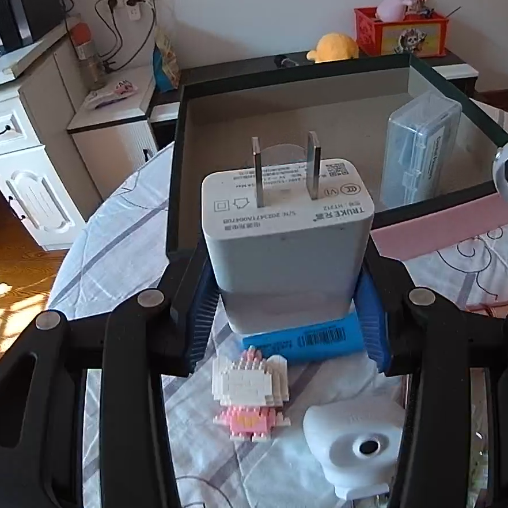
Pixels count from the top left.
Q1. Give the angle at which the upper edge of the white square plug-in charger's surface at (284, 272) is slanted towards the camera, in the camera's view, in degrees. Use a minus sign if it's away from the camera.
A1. 57

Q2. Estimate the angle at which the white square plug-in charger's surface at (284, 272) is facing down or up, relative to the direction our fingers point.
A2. Down by 20°.

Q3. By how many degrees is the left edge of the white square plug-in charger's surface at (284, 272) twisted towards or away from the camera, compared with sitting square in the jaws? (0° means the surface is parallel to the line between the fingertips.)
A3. Towards by 5°.

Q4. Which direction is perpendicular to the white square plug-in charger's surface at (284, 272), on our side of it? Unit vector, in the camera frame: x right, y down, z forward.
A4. x=0.04, y=0.80, z=-0.60

